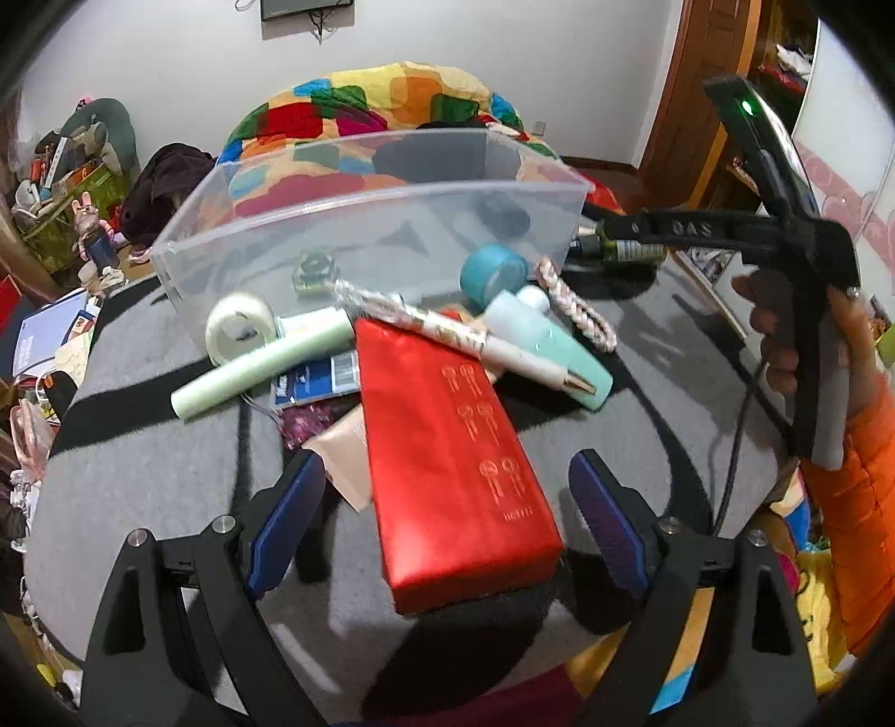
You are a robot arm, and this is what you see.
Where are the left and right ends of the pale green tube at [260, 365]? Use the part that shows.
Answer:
[173, 409] and [350, 323]
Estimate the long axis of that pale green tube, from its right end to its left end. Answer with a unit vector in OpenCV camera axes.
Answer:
[-0.87, 0.41, -0.27]
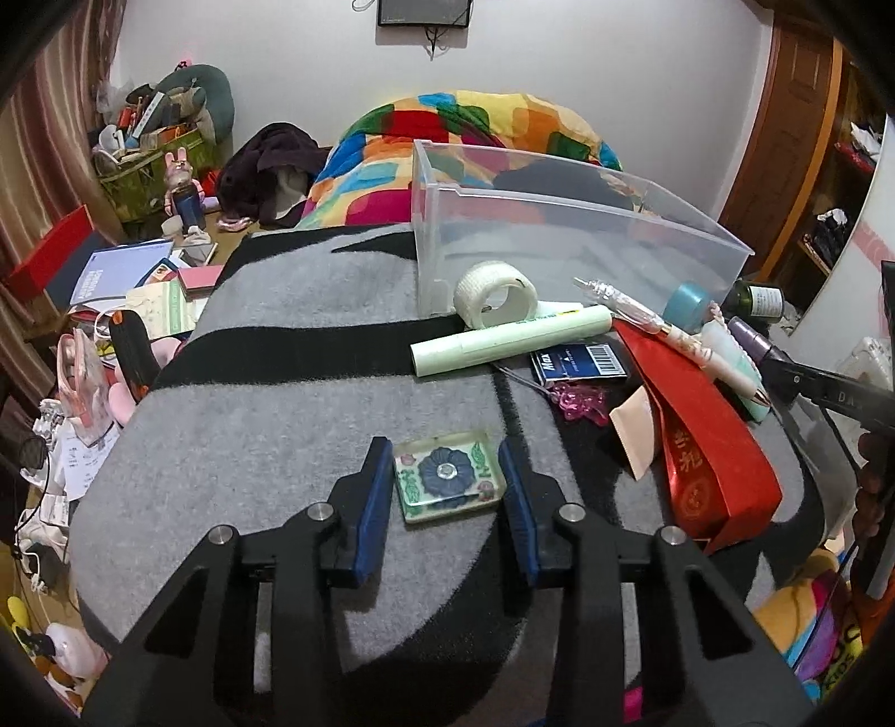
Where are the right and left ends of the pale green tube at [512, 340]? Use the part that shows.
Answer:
[611, 317] and [413, 363]
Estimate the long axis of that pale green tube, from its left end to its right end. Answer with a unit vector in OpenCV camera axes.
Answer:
[0.96, -0.23, 0.18]
